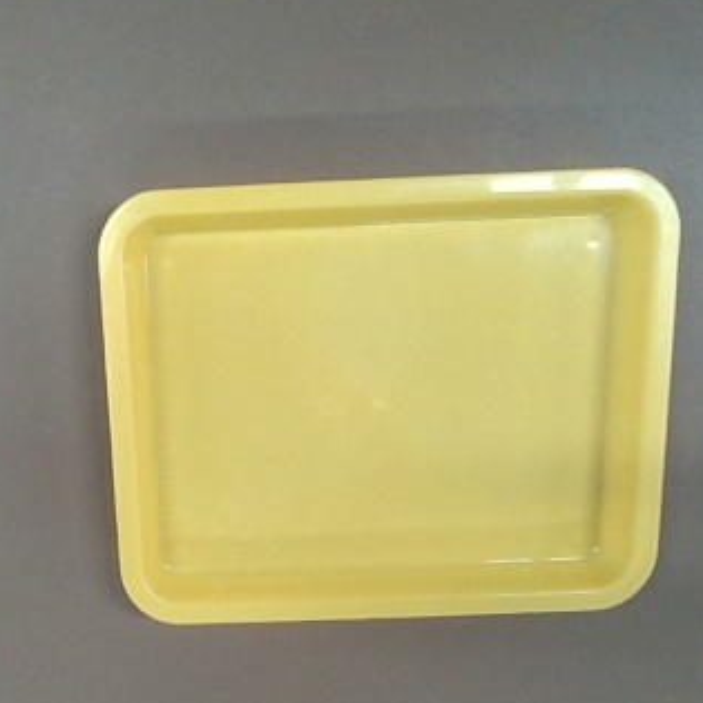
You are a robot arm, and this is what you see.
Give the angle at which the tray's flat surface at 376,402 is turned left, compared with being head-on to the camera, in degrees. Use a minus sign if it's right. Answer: -9
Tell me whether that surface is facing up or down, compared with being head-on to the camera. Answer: Down.
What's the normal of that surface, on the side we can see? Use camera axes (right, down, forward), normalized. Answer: (0.13, 0.09, -0.99)
